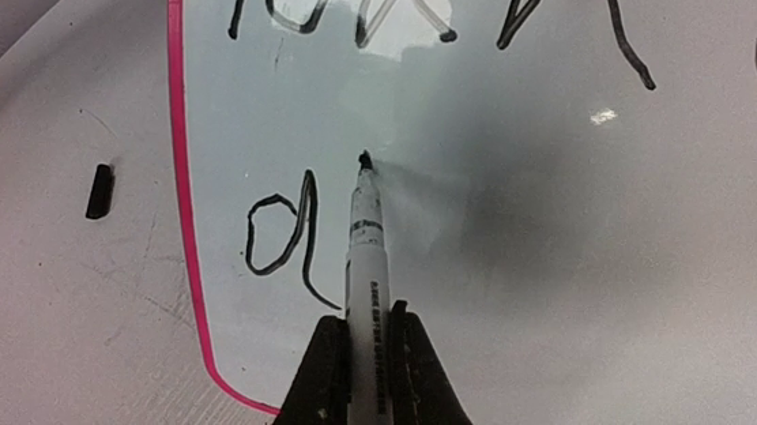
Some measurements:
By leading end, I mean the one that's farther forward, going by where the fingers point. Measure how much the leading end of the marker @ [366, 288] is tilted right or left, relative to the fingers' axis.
0°.

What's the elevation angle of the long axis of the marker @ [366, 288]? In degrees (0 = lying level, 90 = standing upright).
27°.

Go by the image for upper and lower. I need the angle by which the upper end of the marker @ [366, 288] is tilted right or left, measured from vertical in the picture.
Left by 1°.

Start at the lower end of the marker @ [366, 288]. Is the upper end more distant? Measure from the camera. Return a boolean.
True

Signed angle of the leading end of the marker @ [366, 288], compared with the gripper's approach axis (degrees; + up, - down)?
1

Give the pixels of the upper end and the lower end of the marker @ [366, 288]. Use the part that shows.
[365, 151] and [368, 424]

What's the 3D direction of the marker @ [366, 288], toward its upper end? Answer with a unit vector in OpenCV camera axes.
x=-0.03, y=-0.66, z=0.75

